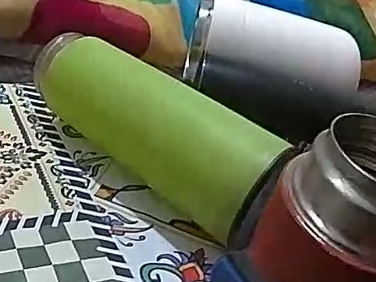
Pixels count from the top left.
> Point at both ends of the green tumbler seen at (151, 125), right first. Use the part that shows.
(256, 204) and (43, 48)
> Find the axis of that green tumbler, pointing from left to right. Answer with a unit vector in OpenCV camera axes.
(0.73, 0.52, -0.44)
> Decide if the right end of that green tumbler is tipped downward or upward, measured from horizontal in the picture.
Down
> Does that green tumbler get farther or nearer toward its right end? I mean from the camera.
Nearer
